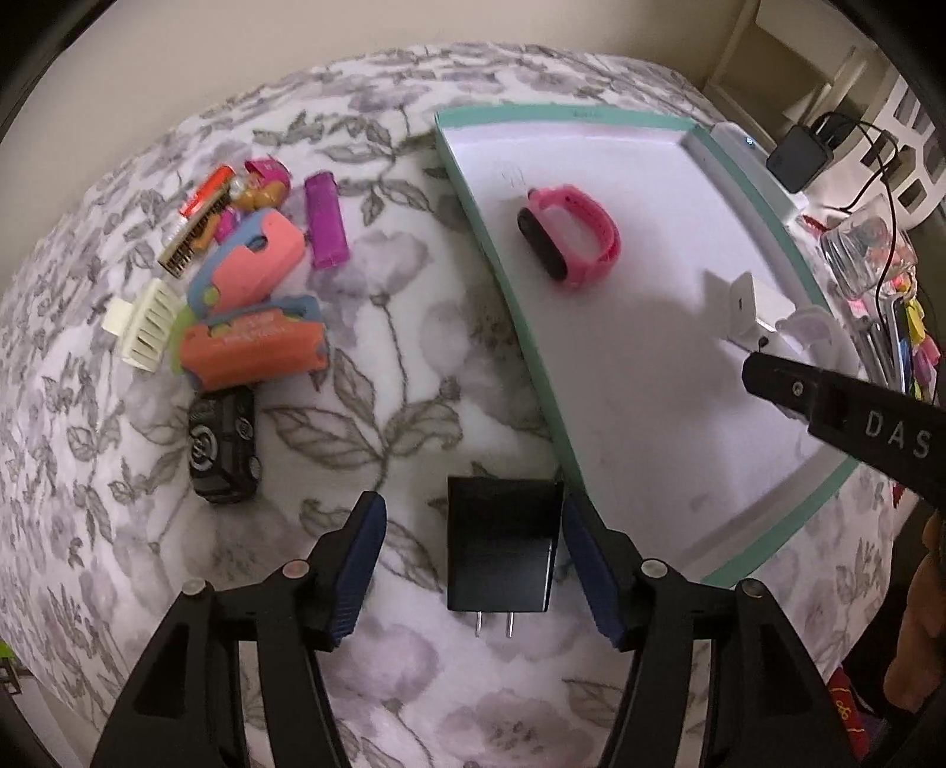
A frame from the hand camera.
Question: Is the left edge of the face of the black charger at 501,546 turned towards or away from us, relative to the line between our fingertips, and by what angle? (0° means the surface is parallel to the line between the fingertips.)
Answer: 3° away

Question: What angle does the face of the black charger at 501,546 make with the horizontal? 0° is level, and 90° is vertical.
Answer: 9°

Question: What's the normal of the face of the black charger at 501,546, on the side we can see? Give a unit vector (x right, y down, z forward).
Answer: (-0.03, -0.15, -0.99)

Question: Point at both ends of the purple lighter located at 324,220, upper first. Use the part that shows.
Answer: 316,172 and 333,268

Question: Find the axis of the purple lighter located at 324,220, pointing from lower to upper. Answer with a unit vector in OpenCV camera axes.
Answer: (-0.34, -0.91, 0.26)

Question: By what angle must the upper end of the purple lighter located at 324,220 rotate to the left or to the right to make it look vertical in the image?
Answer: turn it 10° right

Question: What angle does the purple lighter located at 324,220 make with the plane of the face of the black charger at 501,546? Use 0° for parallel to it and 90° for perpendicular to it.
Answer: 6°

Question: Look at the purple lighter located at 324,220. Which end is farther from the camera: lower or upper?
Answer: upper

